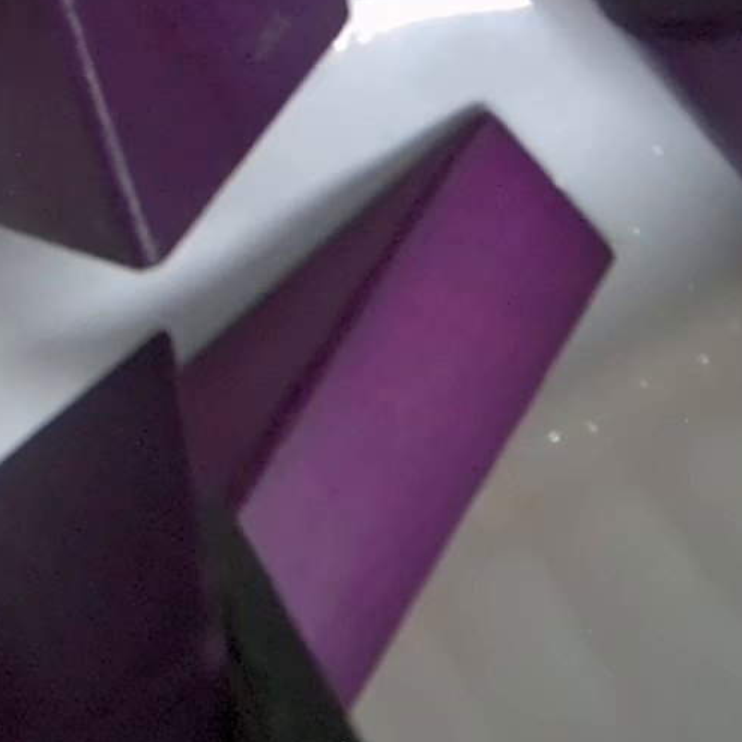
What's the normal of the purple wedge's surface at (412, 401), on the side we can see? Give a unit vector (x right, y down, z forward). x=0.55, y=0.32, z=-0.77
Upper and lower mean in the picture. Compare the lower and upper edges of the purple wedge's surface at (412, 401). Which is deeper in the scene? Lower.
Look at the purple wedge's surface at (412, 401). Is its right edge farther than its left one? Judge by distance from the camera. Yes.
